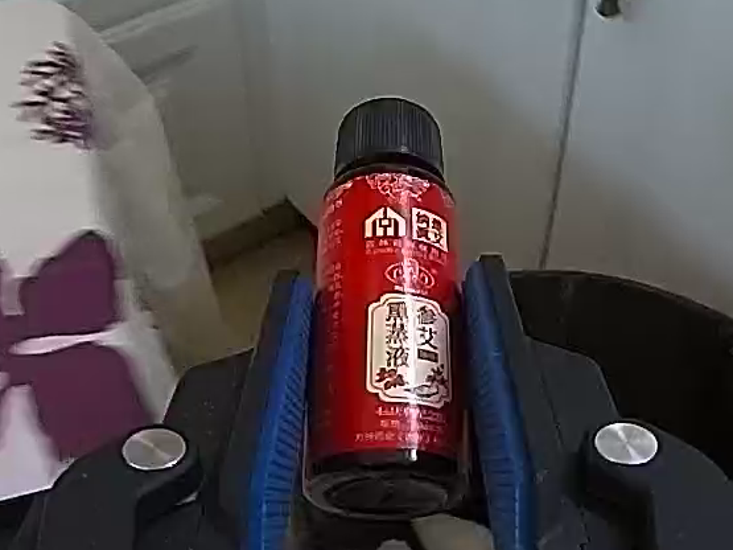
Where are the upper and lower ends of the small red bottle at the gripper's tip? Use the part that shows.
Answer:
column 392, row 99 and column 384, row 518
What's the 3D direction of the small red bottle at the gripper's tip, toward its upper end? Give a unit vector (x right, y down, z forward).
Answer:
x=0.04, y=-0.85, z=0.53
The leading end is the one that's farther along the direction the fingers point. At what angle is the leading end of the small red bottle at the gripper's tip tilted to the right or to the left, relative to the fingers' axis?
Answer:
2 degrees to the right.
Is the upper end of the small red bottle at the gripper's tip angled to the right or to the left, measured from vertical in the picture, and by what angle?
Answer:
1 degree to the right.
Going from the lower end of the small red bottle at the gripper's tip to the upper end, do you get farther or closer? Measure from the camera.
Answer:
Farther.
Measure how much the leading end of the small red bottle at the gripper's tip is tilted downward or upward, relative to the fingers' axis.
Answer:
30 degrees upward.
